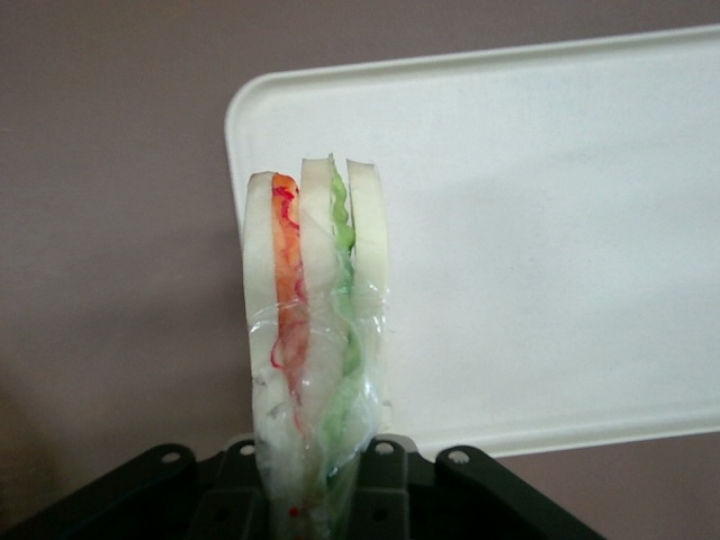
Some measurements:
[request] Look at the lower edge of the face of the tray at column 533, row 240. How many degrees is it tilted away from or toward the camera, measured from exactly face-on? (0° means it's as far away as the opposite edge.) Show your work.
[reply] Normal (right, down, forward): [0.02, 0.12, -0.99]
Result: 3 degrees away
